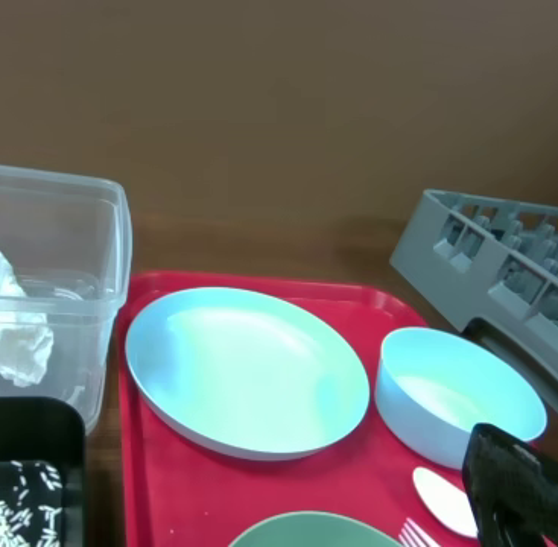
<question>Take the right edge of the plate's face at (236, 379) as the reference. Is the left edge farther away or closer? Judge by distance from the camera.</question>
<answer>closer</answer>
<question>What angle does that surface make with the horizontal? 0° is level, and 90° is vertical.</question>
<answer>0°</answer>
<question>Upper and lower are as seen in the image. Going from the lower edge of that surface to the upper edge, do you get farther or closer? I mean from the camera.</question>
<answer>farther</answer>
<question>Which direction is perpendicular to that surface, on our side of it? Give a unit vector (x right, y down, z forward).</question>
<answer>(0.25, -0.86, -0.45)</answer>
